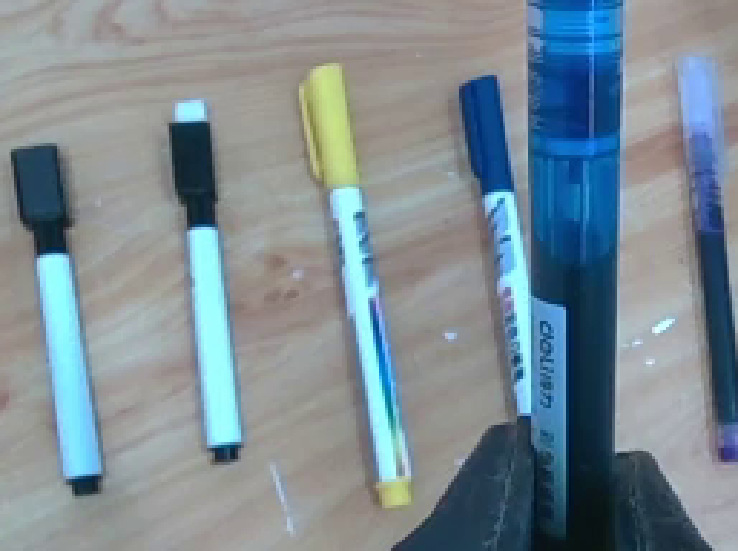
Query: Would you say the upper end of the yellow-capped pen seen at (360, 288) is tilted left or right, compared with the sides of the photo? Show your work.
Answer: Ends: upper (317, 65); lower (404, 505)
Result: left
